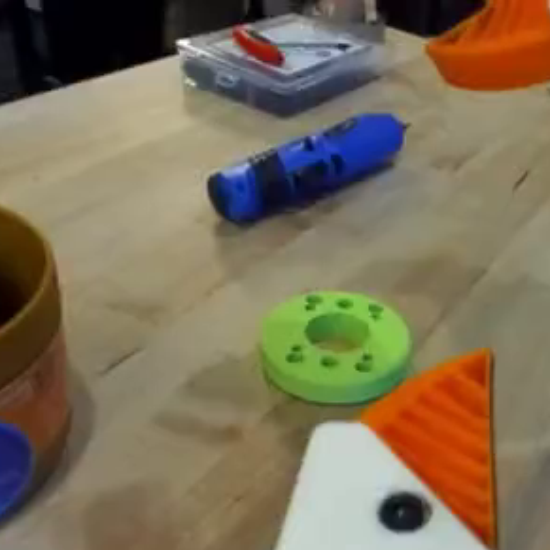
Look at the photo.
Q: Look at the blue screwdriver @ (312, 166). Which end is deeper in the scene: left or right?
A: right
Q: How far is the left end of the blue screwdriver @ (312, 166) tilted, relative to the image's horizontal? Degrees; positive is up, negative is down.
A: -24
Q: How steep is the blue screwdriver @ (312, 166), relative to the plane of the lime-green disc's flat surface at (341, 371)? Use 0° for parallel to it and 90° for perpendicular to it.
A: 3°
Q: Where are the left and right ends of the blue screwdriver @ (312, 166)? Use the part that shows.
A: (215, 208) and (405, 125)
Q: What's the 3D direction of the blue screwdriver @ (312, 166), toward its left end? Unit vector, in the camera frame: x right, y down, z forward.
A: x=-0.73, y=0.43, z=-0.53
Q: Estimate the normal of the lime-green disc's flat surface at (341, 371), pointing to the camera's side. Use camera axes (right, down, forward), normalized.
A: x=0.00, y=-0.82, z=-0.57
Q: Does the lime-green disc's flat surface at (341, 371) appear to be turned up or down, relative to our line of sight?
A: up
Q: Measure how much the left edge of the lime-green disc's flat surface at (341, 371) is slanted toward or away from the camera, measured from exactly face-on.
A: toward by 3°
